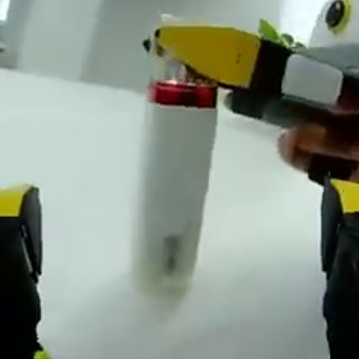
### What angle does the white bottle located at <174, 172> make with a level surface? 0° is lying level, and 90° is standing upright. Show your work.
Ends: lower <163, 290>; upper <184, 53>
Axis, upper to lower (right, down, forward): (-0.08, 0.95, 0.30)
Up: (0.23, -0.92, -0.32)
Result: 81 degrees

